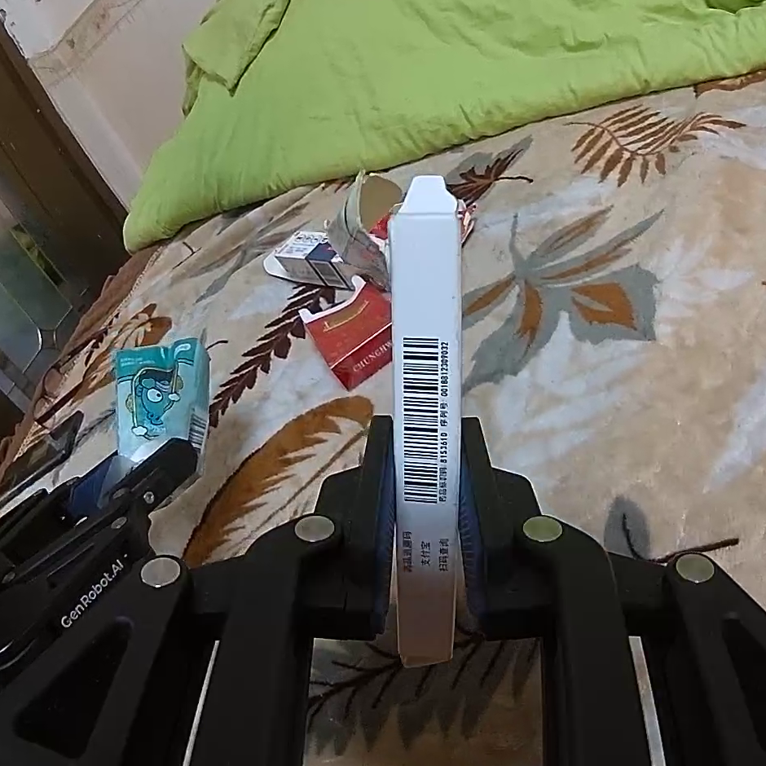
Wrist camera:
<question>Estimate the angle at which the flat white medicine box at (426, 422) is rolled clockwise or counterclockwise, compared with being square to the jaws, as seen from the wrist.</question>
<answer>1 degree counterclockwise.</answer>
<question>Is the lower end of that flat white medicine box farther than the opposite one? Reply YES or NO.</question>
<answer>YES</answer>
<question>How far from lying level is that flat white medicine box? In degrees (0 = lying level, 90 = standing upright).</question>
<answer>52 degrees.</answer>
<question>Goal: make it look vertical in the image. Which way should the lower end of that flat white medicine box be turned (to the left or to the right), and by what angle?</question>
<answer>0 degrees.</answer>
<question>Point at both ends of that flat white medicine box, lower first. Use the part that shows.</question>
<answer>(427, 666) and (423, 174)</answer>
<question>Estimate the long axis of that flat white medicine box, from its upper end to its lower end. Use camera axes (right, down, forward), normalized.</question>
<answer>[0.03, 0.96, 0.27]</answer>
